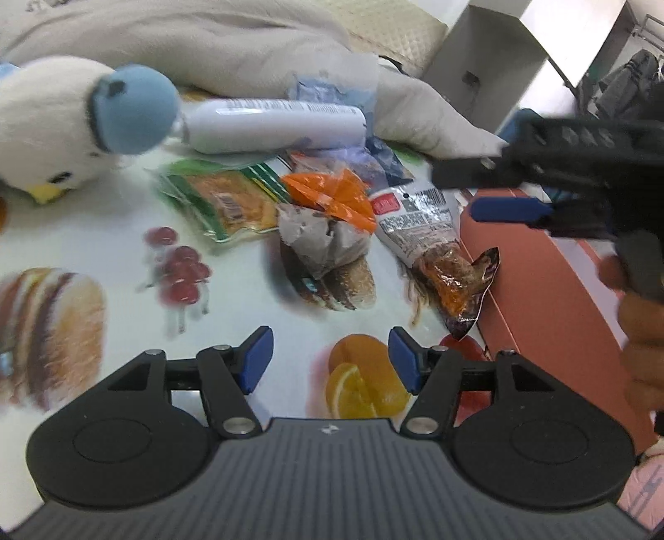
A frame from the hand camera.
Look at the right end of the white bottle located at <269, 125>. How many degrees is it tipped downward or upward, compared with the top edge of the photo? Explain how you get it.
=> Ends: right <366, 129>; left <173, 131>
Result: Up by 1 degree.
